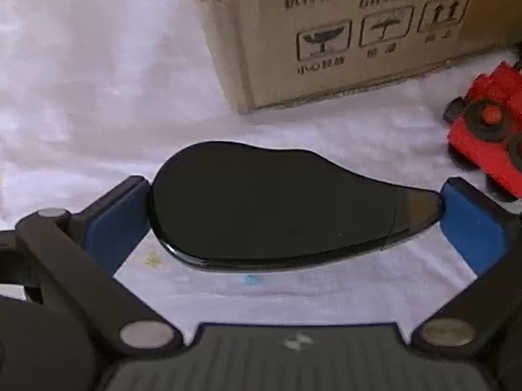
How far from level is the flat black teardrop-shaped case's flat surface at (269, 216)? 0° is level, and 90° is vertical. 7°
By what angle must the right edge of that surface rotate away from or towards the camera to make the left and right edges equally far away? turn it away from the camera by 5°
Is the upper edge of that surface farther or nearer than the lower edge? farther
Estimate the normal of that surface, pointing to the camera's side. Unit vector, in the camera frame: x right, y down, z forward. [-0.10, -0.44, -0.89]
